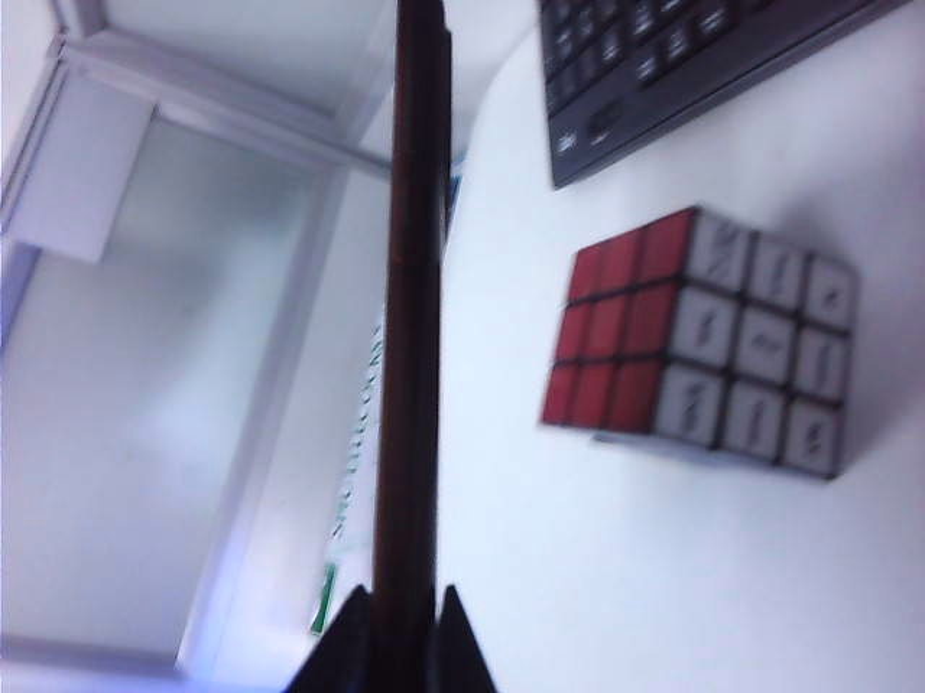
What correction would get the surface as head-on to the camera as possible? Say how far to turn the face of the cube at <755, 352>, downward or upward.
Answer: turn it 5° downward
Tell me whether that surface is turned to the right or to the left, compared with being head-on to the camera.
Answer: to the right
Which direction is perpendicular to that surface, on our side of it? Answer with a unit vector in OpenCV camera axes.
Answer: x=0.36, y=-0.06, z=-0.93
